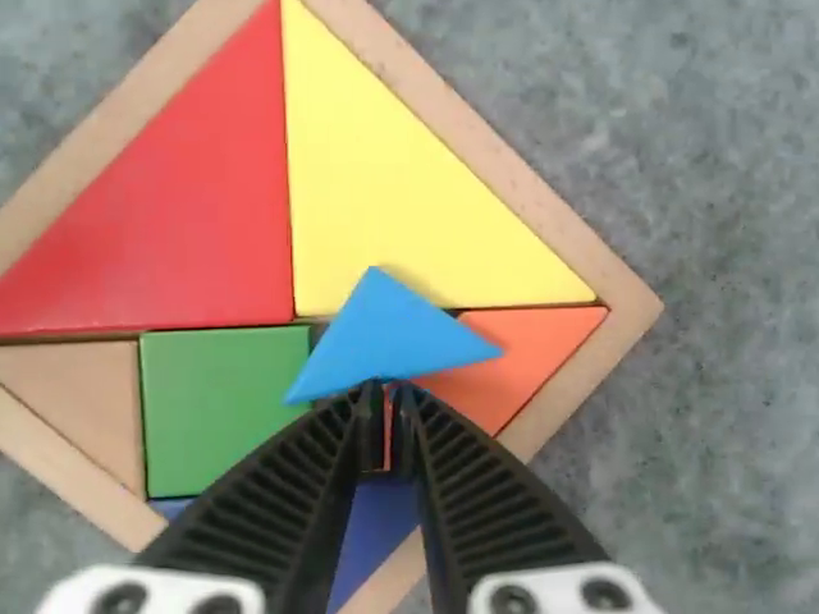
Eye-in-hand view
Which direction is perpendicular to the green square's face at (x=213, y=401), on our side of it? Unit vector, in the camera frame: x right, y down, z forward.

(0.11, 0.09, -0.99)

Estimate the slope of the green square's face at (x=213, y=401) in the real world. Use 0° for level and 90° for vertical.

0°

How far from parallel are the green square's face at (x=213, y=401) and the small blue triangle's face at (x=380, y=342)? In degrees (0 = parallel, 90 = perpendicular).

1°

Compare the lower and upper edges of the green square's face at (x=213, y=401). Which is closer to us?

the upper edge

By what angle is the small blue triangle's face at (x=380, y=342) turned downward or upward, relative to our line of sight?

9° downward

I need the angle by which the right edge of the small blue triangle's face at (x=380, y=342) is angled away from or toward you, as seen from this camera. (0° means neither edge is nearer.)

3° away from me

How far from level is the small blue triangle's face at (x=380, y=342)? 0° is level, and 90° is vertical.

1°

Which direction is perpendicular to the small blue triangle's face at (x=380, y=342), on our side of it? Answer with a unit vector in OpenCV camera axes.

(0.10, 0.10, -0.99)

